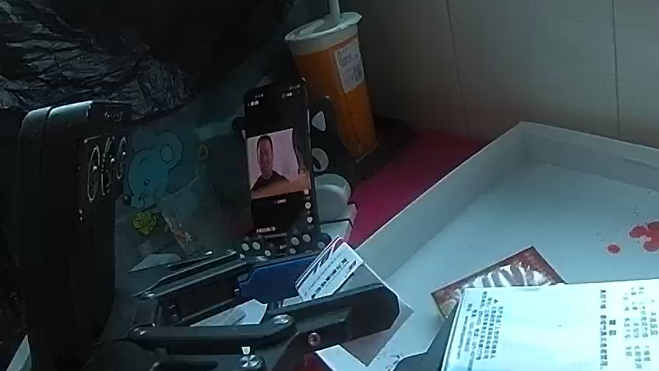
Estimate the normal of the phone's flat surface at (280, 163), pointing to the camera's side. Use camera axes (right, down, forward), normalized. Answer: x=-0.44, y=-0.03, z=-0.90
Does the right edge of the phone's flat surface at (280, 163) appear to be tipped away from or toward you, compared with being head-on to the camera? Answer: toward me
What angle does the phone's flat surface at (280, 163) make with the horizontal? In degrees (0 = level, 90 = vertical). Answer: 54°
